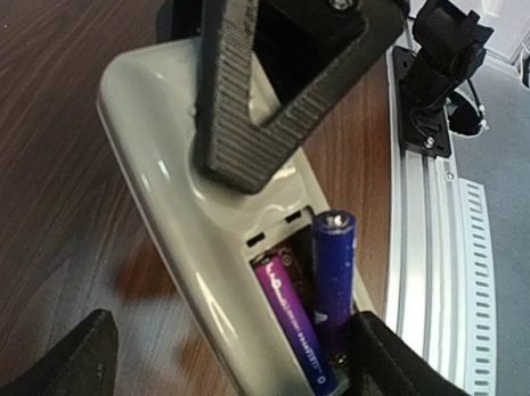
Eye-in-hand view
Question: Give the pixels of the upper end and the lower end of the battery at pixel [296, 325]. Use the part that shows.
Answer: [263, 255] and [329, 395]

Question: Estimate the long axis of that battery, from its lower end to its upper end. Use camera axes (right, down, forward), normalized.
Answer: [-0.42, -0.91, -0.08]

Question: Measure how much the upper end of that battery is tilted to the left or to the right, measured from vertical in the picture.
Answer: To the left by 25 degrees

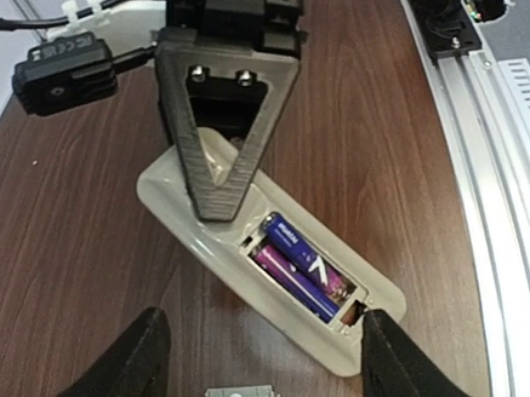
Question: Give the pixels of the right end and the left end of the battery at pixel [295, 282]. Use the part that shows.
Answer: [334, 317] and [257, 247]

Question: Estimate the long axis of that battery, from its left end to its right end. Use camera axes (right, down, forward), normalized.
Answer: [0.72, 0.68, -0.12]

